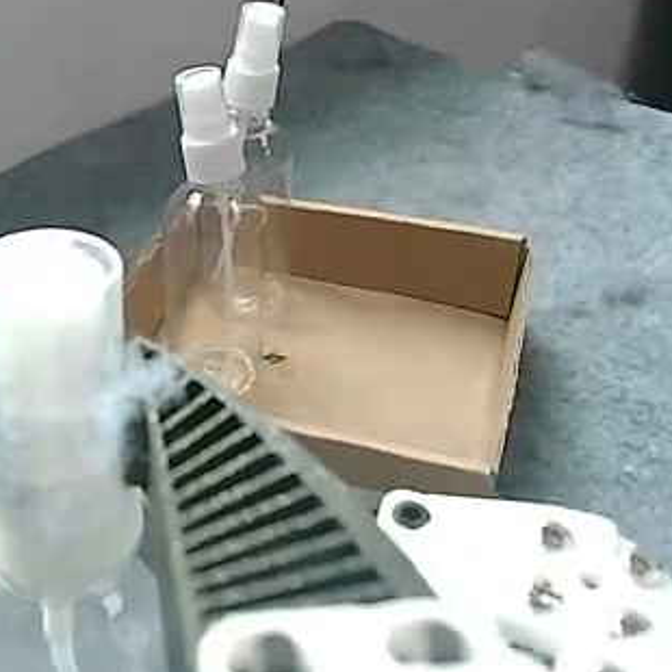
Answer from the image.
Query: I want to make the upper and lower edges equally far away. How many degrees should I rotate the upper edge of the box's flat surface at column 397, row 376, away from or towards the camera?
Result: turn it 49° towards the camera
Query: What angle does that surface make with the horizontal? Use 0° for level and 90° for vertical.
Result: 1°
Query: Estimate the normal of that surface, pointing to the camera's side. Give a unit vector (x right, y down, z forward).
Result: (0.05, -0.77, -0.63)
